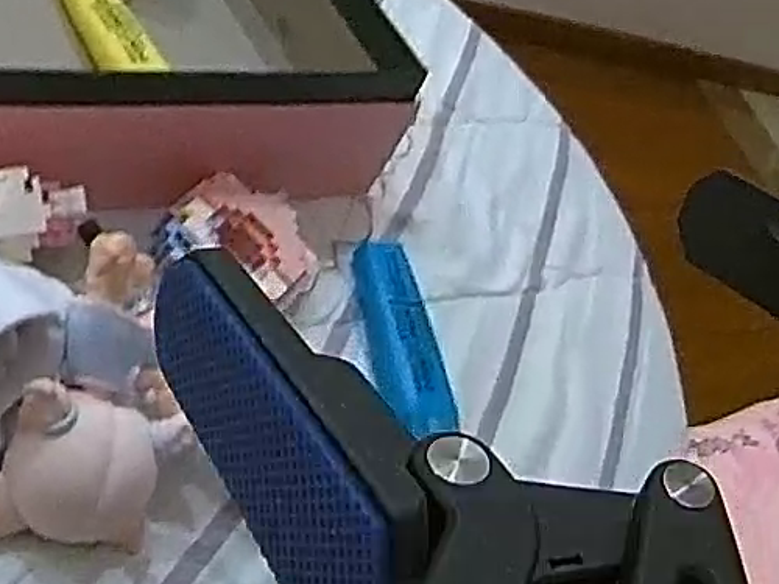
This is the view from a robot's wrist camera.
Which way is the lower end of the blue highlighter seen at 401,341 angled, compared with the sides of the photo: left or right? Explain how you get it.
Ends: lower 431,443; upper 367,240
Result: Right
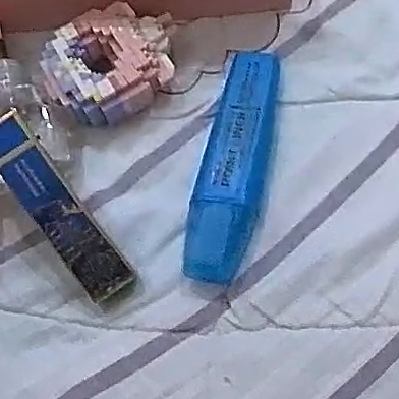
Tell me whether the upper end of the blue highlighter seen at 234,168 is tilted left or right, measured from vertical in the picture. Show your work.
Ends: upper 257,50; lower 208,285
Result: Right
